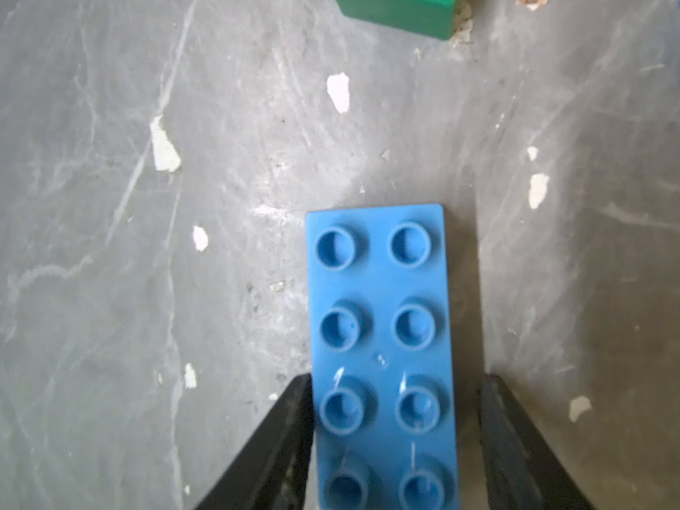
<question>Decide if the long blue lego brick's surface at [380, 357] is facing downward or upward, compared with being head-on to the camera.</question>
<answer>Down.</answer>
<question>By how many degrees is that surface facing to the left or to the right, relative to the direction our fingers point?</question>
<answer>3 degrees left.</answer>
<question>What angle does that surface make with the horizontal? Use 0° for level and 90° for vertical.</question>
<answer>2 degrees.</answer>
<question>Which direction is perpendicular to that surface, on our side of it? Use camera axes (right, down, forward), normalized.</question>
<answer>(-0.18, 0.14, -0.97)</answer>
